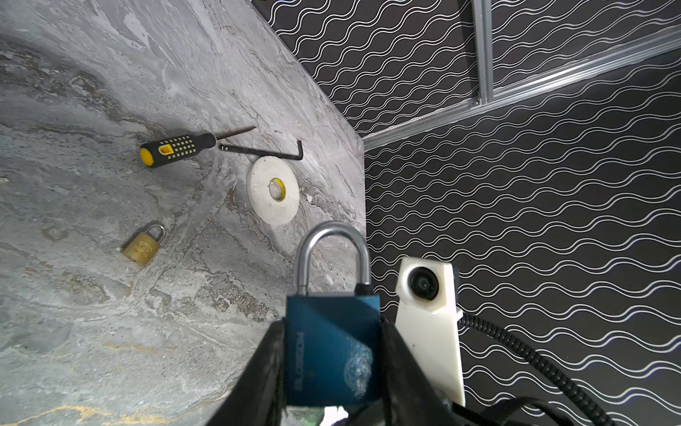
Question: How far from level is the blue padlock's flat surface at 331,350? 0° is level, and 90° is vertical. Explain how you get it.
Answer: Normal (right, down, forward): [0.07, -0.16, -0.98]
Up: [0.86, -0.15, -0.49]
Result: 55°

